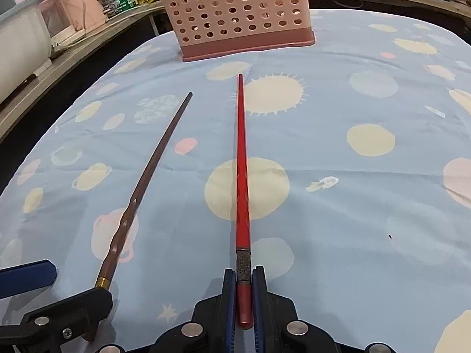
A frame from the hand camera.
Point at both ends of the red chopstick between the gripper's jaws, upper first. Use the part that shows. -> (240,74) and (245,329)
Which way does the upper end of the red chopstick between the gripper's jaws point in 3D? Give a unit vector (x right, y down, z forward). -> [0.00, -0.71, 0.70]
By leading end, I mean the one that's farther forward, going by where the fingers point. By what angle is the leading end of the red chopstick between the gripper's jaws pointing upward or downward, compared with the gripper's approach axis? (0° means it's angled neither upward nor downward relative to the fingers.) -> 38° upward
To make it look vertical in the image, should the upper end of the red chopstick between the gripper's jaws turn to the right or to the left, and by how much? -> Turn it 1° to the right
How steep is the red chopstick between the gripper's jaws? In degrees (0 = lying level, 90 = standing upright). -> 2°
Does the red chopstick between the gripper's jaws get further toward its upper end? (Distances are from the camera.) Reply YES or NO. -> YES
